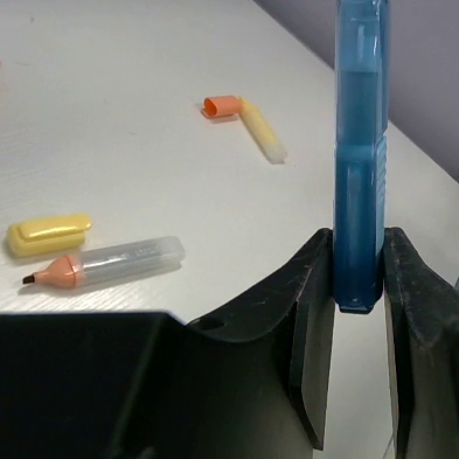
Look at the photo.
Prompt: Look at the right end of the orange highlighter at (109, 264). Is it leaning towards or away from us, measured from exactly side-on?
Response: Away.

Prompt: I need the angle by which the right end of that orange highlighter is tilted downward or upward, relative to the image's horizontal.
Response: 12 degrees up.

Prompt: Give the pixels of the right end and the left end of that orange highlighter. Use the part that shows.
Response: (183, 248) and (22, 282)

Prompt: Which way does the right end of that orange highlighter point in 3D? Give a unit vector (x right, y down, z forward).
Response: (0.82, -0.15, 0.56)

